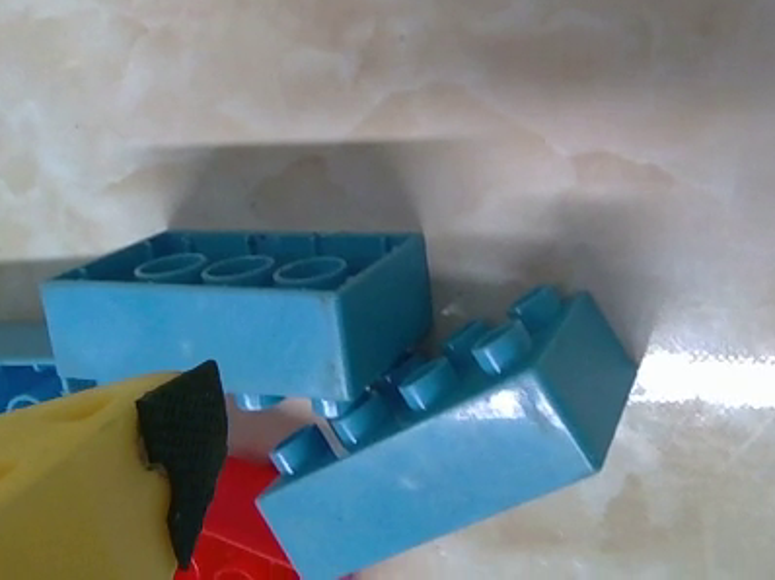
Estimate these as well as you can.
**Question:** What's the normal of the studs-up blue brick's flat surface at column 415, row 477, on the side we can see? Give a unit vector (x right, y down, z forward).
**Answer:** [-0.47, 0.36, -0.80]

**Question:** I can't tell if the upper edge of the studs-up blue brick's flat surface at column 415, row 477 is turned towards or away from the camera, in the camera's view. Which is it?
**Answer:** Towards the camera

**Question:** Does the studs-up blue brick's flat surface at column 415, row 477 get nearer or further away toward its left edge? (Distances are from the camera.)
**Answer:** Further away

